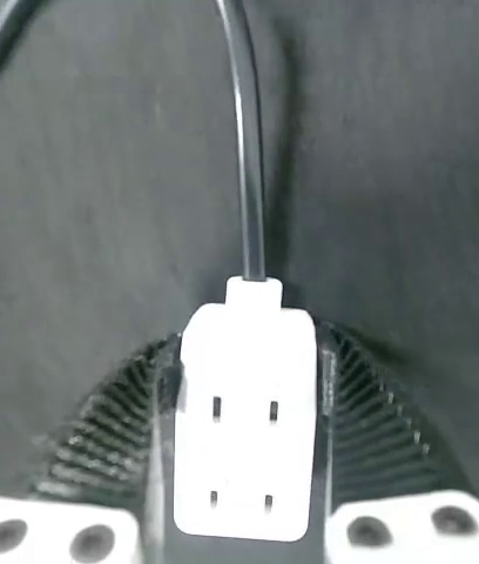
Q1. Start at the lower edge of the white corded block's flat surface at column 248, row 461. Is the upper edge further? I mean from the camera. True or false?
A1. false

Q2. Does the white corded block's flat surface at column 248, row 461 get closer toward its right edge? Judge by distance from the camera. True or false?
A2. true

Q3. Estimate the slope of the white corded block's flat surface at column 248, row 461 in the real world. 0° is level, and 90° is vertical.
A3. 5°

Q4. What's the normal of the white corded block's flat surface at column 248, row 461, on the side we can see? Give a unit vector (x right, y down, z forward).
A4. x=-0.15, y=0.25, z=-0.96

